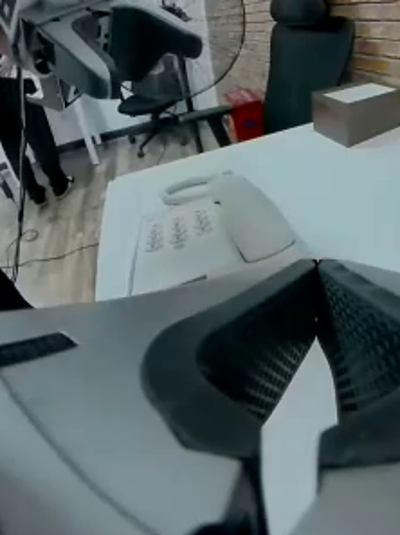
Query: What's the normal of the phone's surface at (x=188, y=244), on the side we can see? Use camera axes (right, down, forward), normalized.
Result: x=-0.33, y=-0.77, z=-0.54
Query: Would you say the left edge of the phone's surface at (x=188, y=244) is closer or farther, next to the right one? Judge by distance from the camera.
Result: Farther.
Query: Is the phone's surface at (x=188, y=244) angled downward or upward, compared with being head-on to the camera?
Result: Up.
